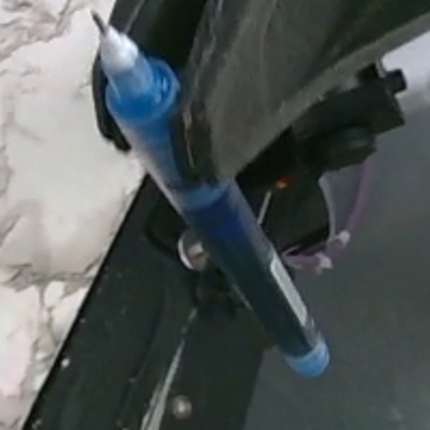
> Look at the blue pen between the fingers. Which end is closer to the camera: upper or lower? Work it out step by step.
Ends: upper (x=83, y=25); lower (x=324, y=370)
Axis, lower to upper (right, down, forward): (-0.31, -0.44, -0.84)
Result: Upper.
